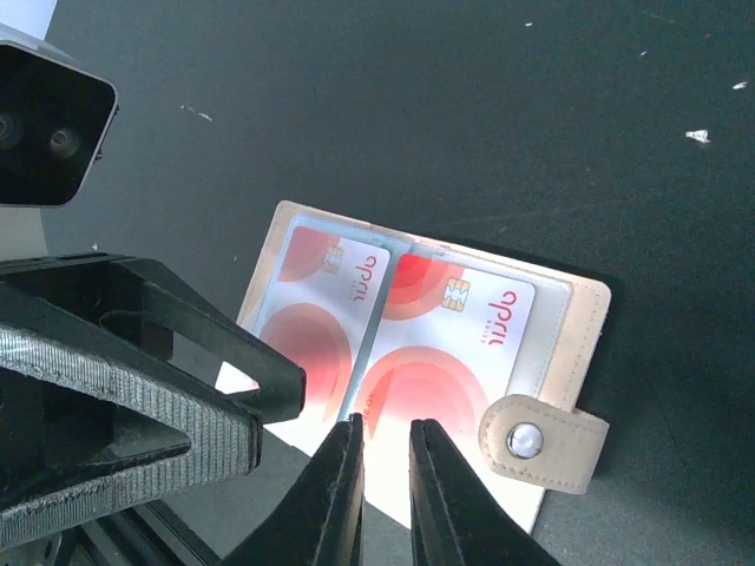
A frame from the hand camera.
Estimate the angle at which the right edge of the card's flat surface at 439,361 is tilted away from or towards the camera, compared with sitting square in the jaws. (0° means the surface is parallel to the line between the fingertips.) 29° towards.
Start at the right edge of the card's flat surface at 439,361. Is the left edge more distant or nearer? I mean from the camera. More distant.
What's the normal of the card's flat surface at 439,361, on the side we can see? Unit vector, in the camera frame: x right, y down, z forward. [-0.49, -0.17, -0.85]
